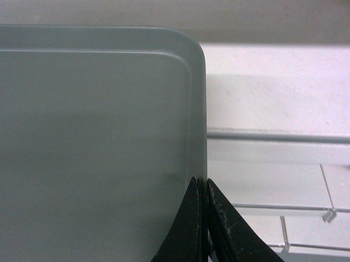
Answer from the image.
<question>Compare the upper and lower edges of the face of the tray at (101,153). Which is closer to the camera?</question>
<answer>Lower</answer>
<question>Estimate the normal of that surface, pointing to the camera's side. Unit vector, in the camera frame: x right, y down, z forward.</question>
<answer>(-0.02, -0.53, -0.85)</answer>
